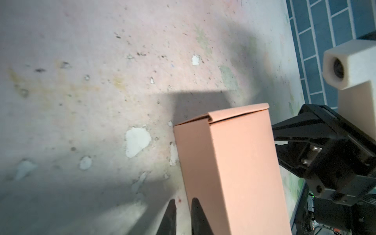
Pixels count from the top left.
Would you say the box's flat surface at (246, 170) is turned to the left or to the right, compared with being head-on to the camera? To the right
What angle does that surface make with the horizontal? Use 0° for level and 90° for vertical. 2°
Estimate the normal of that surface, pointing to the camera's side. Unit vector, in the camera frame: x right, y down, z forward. (0.62, -0.15, -0.77)
